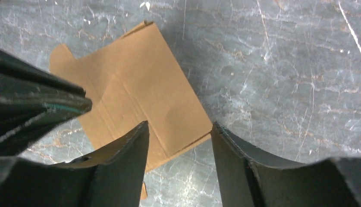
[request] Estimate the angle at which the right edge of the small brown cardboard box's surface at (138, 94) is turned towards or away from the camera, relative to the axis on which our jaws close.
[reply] away by 4°
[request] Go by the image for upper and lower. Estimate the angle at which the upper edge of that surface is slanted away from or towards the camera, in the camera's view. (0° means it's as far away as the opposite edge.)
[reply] away by 7°
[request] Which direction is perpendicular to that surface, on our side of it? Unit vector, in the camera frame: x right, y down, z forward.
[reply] x=0.06, y=-0.07, z=-1.00
